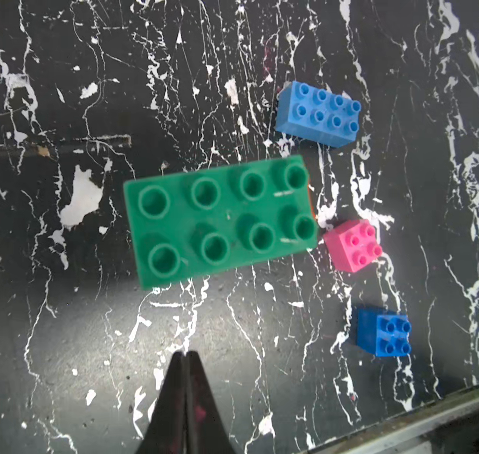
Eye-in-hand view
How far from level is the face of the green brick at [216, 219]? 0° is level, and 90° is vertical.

2 degrees

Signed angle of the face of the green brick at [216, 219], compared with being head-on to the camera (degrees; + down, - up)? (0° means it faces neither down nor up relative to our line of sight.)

-3

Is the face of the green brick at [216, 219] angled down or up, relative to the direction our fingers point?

Up

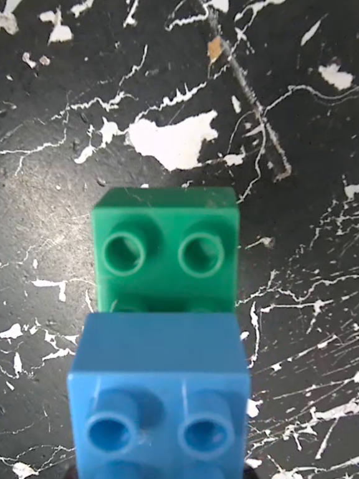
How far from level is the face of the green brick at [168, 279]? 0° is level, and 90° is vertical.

5 degrees

